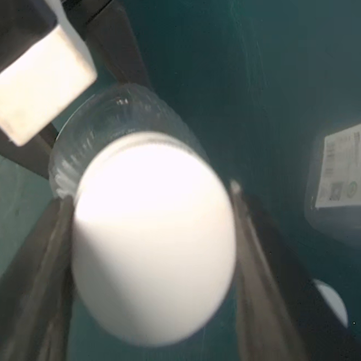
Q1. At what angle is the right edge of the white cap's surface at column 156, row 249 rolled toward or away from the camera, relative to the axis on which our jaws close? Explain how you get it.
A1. Normal (right, down, forward): x=0.16, y=0.33, z=-0.93
Line between the fingertips: x=1.00, y=-0.01, z=0.10
Result: 4 degrees away

